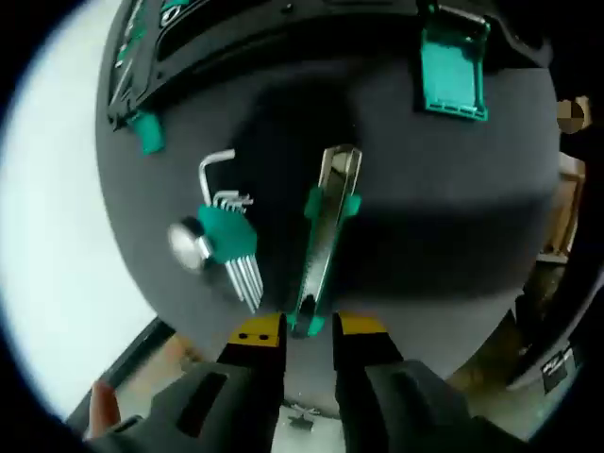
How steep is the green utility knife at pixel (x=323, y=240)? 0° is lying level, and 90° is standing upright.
4 degrees
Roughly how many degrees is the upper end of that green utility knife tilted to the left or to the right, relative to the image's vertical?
13 degrees right
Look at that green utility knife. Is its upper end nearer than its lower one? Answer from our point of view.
yes
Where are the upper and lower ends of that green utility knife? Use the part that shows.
(x=343, y=143) and (x=300, y=336)
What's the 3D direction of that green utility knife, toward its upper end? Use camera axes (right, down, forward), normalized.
x=0.15, y=-0.90, z=-0.41
